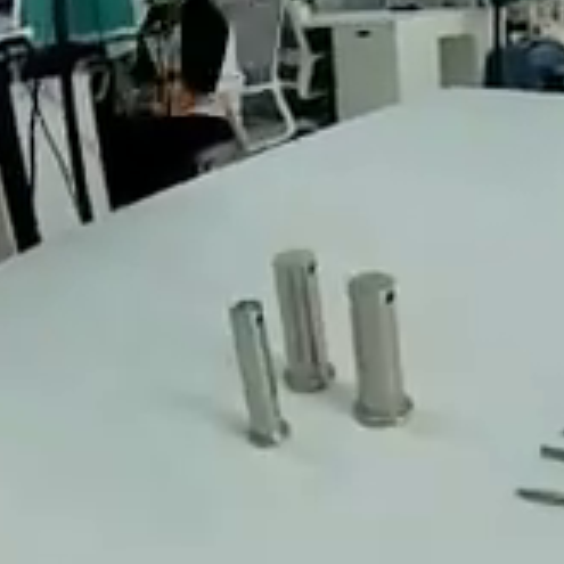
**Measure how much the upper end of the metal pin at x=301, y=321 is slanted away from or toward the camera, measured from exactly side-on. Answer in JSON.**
{"direction": "toward", "degrees": 24}

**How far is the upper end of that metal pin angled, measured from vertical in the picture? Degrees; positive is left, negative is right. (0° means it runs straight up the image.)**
7

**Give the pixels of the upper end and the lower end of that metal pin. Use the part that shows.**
x=293, y=250 and x=310, y=392

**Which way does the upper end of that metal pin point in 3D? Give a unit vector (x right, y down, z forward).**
x=-0.12, y=-0.93, z=-0.35

